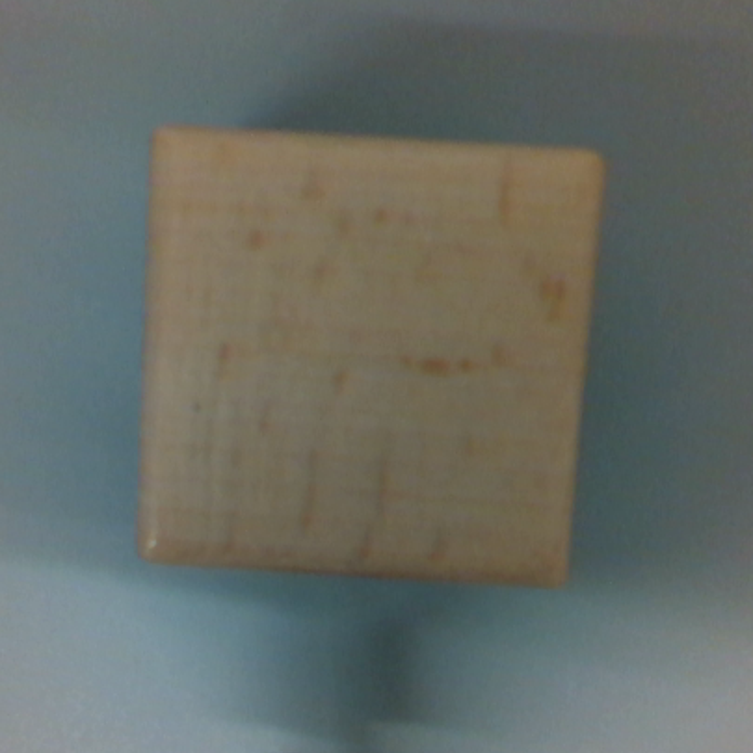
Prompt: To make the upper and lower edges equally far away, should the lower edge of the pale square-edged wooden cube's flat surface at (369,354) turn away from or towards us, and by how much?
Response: Turn it 4 deg towards us

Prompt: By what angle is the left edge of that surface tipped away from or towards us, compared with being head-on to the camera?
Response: 2 deg towards us

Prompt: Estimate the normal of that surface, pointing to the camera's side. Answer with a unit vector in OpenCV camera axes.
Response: [0.03, 0.08, -1.00]

